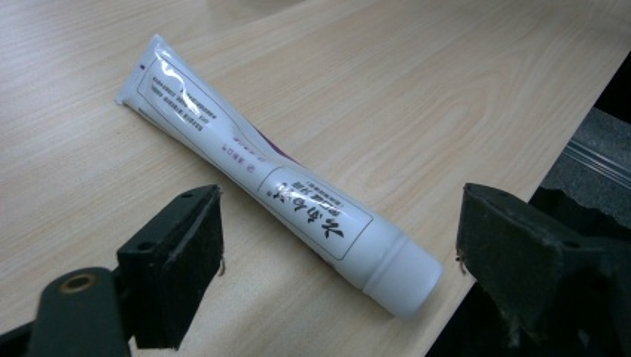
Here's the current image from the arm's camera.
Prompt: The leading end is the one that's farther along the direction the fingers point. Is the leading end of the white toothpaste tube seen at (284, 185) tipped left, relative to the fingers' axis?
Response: yes

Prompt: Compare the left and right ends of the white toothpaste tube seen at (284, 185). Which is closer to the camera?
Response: the right end

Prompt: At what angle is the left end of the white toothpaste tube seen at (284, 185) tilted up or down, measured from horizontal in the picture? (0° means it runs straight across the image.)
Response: 39 deg up

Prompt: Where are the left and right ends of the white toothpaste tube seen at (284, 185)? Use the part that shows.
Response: (133, 60) and (424, 300)

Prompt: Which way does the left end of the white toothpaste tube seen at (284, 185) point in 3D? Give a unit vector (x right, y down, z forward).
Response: x=-0.74, y=-0.57, z=0.35

